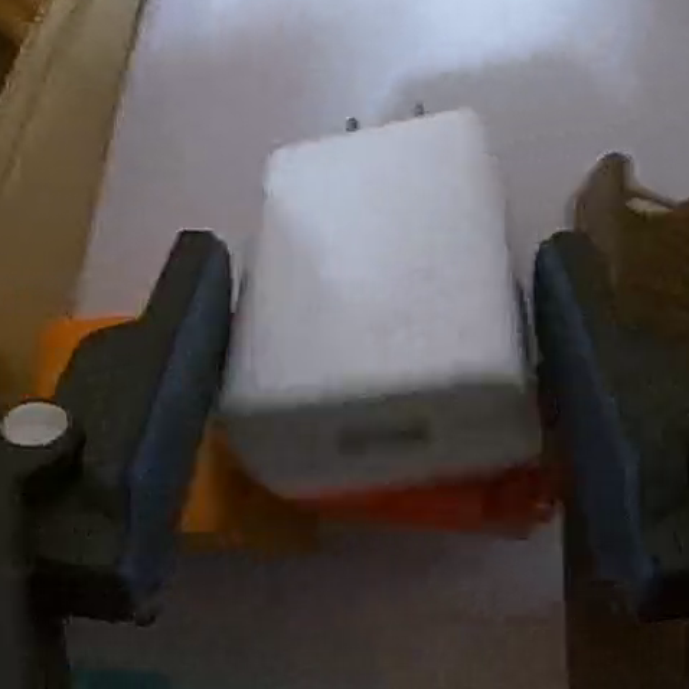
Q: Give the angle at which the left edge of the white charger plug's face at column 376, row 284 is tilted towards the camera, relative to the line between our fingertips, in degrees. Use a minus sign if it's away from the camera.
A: -4
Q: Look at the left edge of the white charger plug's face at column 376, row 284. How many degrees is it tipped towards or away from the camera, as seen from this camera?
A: away from the camera by 6°
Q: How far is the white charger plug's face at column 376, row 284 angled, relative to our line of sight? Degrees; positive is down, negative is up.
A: -42
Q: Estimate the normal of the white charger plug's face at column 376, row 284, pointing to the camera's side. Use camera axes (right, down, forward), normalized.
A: (-0.10, -0.62, -0.78)
